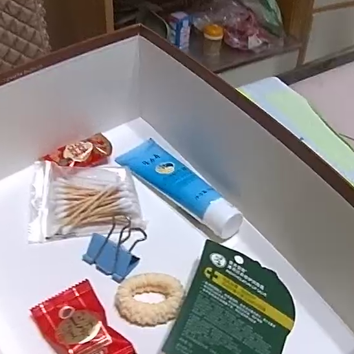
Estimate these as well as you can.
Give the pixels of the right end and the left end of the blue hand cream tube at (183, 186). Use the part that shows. (237, 230) and (127, 143)
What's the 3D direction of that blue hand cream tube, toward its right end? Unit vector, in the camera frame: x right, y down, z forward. (0.59, 0.46, -0.66)
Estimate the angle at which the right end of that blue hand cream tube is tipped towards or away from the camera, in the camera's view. Towards by 41 deg.
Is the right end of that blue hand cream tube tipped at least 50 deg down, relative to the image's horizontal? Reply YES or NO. NO
